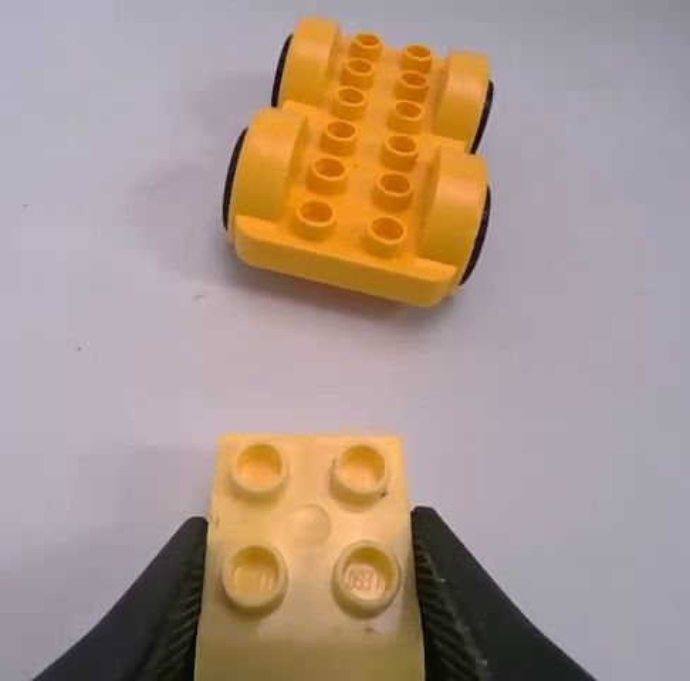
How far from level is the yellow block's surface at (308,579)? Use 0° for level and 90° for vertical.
7°.
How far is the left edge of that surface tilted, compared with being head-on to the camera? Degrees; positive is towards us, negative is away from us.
2
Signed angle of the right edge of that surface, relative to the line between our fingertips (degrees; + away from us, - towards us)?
2
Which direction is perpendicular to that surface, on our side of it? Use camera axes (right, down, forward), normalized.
(0.08, -0.52, -0.85)
